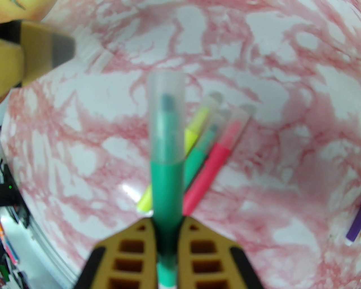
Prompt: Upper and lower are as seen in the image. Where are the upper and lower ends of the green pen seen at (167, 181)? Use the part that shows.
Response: (167, 70) and (168, 286)

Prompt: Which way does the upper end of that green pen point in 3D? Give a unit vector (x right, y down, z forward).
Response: x=0.01, y=-0.97, z=-0.23

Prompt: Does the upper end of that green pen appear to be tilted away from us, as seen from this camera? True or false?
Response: False

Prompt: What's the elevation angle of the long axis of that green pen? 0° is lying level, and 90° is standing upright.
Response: 15°

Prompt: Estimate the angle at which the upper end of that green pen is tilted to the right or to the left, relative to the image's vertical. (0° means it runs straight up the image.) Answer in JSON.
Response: {"direction": "none", "degrees": 0}

